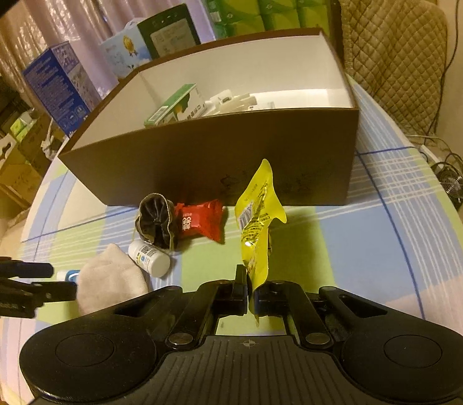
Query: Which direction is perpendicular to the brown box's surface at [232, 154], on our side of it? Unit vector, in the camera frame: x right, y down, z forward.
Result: [-0.18, 0.83, -0.52]
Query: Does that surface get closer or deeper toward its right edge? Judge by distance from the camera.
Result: Closer
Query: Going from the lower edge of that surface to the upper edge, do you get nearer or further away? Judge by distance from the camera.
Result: Nearer
